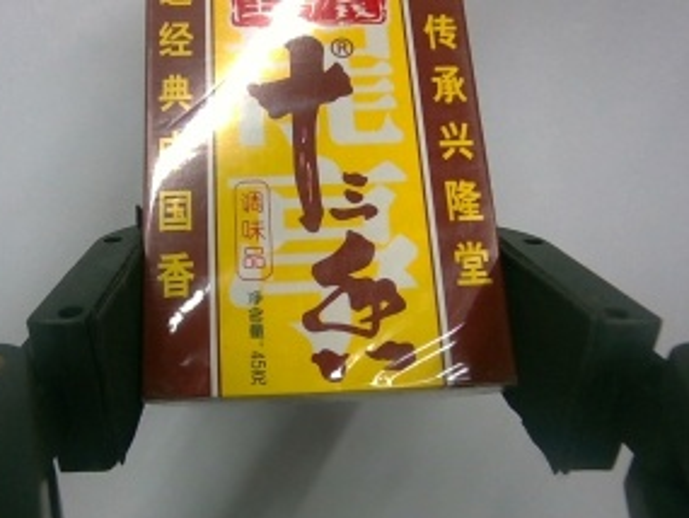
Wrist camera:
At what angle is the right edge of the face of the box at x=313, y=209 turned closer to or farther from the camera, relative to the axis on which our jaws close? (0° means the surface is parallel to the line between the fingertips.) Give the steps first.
Normal (right, down, forward): [0.14, -0.27, -0.95]
Line between the fingertips: [0.99, 0.00, 0.12]
Result: farther by 2°
